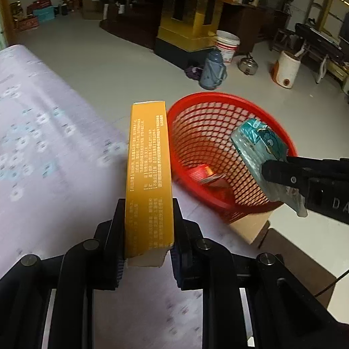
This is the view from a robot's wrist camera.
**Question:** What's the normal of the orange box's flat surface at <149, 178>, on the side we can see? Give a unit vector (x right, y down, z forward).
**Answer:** [-0.02, -0.46, -0.89]

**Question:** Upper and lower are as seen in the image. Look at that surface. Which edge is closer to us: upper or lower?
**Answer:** The lower edge.

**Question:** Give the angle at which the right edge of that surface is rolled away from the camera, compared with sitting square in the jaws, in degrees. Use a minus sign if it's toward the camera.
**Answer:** -8

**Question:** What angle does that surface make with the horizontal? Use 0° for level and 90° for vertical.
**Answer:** 10°.

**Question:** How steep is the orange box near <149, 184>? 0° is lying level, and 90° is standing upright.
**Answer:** 4°.

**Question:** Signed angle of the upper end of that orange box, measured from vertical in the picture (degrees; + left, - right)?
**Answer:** 0

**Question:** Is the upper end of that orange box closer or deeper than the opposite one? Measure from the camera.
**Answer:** Deeper.

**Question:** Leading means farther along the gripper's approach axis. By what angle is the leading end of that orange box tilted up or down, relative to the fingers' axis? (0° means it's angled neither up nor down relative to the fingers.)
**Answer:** Up by 41°.

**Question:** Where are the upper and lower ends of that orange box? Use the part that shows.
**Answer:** <149, 101> and <148, 267>

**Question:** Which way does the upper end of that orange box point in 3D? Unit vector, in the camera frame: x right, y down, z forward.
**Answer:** [-0.06, -0.89, 0.46]

